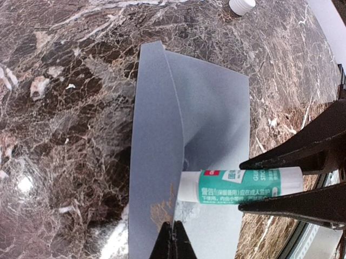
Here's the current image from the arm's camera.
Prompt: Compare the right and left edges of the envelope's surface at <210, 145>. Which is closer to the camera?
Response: the left edge

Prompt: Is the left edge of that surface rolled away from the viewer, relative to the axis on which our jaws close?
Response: no

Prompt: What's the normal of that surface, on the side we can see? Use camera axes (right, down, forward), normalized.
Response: (0.43, -0.05, -0.90)

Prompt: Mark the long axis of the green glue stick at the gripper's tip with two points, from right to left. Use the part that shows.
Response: <302, 179> and <178, 189>

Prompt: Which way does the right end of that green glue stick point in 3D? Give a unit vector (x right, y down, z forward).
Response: (0.90, -0.15, -0.41)

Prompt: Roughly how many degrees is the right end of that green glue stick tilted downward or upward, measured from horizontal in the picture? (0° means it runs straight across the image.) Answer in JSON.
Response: {"direction": "up", "degrees": 5}

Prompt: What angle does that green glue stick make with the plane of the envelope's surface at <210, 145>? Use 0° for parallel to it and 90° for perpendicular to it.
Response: 50°

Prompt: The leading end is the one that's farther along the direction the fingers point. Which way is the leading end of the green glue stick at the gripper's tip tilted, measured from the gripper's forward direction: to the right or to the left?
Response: left

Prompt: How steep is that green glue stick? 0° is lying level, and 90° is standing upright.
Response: 50°

